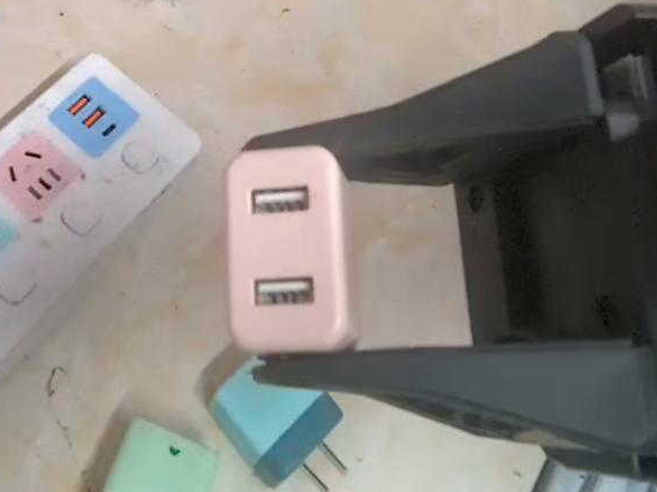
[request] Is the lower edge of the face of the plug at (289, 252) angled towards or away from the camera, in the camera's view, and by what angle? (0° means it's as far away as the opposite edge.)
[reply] Towards by 7°.
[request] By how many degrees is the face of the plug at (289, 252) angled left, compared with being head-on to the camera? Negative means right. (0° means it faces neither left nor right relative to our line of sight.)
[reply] 9
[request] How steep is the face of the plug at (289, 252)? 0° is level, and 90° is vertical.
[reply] 29°.
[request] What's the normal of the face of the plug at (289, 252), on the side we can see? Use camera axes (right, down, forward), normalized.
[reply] (-0.10, -0.12, -0.99)
